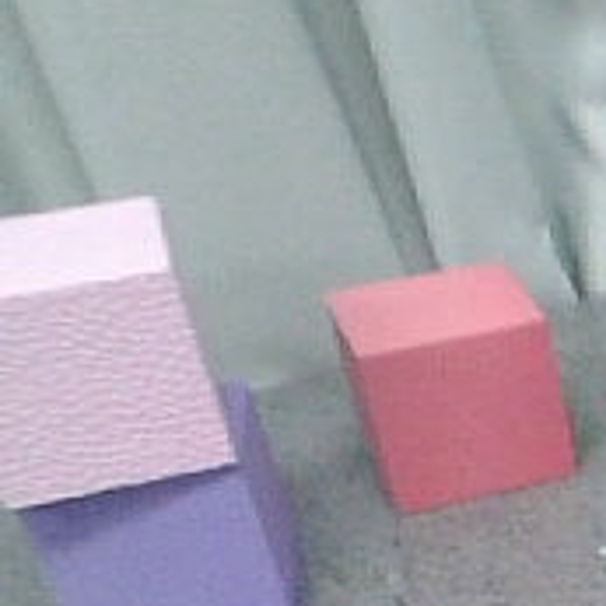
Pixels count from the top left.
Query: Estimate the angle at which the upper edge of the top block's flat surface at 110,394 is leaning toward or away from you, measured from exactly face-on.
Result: 23° toward
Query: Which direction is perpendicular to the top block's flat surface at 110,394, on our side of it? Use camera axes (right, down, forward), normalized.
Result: x=0.08, y=0.35, z=-0.93
